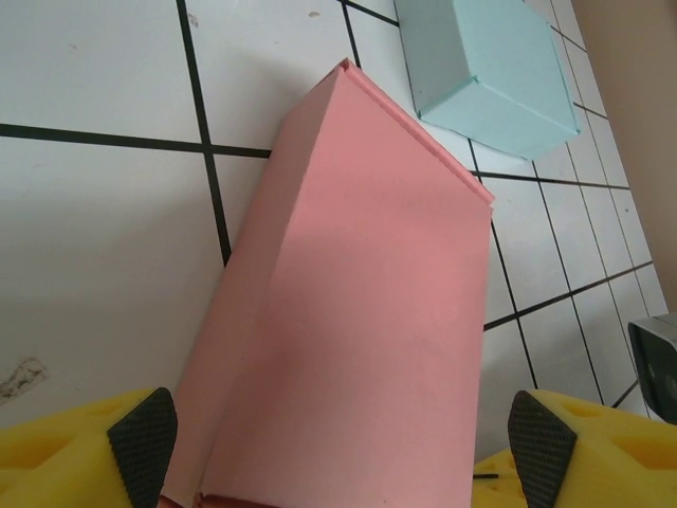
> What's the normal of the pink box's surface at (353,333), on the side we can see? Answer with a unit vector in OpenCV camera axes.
x=0.63, y=-0.24, z=-0.74
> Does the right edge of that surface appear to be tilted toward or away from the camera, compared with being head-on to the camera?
away
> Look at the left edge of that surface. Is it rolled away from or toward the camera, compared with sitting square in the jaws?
toward
